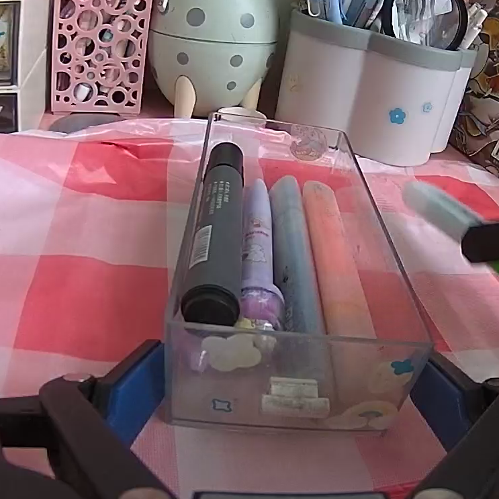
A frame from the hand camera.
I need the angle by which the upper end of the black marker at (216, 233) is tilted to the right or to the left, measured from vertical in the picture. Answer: 6 deg right
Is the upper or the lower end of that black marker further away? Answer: Upper
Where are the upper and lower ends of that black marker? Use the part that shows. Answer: (227, 142) and (208, 324)
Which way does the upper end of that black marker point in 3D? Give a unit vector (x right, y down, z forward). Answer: (0.00, -0.55, 0.84)
